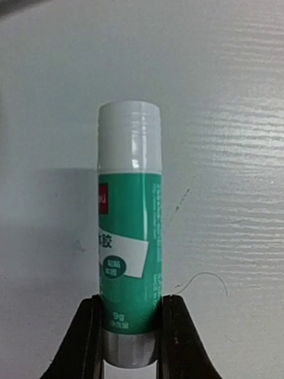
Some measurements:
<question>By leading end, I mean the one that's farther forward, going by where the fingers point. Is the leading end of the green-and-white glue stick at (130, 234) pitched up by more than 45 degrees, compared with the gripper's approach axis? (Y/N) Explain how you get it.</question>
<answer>Ends: upper (128, 101); lower (132, 367)
Axis, lower to upper (right, down, forward): [-0.02, -1.00, -0.01]
Fingers: [-0.03, -0.53, 0.85]
Result: Y</answer>
